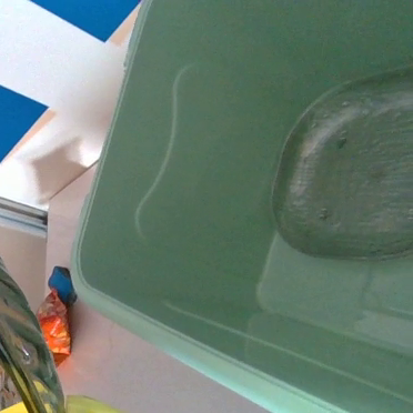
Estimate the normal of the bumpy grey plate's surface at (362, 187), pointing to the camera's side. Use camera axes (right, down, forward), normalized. [-0.64, -0.27, -0.71]
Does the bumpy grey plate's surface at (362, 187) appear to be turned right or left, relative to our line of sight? Left
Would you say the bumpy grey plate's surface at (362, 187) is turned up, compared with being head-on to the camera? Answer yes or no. Yes
